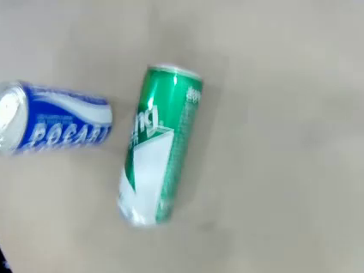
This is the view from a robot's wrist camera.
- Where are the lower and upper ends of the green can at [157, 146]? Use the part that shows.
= [138, 225] and [180, 67]
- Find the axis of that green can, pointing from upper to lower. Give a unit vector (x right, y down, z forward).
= [-0.27, 0.96, 0.06]
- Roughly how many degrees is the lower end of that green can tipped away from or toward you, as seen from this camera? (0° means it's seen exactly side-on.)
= 7 degrees away
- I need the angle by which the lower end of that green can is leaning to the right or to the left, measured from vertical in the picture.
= 15 degrees left
